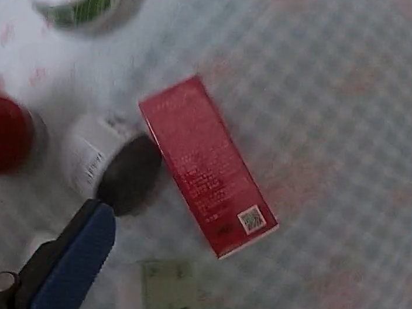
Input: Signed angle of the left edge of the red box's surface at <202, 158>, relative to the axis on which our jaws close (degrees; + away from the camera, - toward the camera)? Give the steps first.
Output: Normal (right, down, forward): x=0.08, y=-0.11, z=-0.99
Line between the fingertips: x=0.99, y=0.01, z=-0.15
Result: -13
